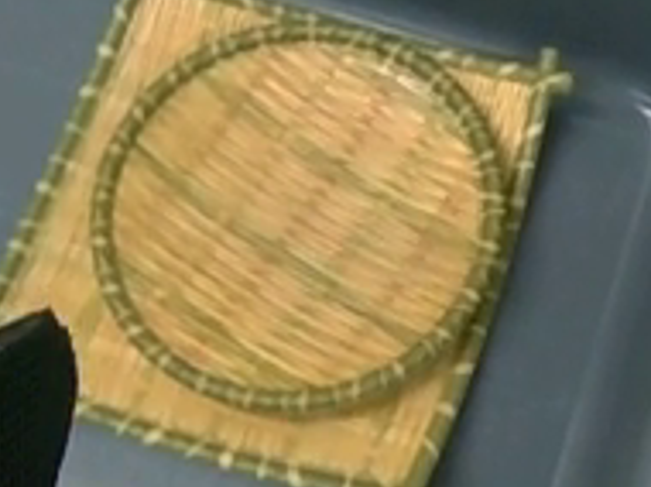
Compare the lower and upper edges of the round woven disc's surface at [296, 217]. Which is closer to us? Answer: the lower edge
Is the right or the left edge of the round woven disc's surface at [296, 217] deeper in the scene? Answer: the left edge
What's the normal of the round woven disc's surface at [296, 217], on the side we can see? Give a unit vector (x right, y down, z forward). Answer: [-0.13, -0.31, -0.94]
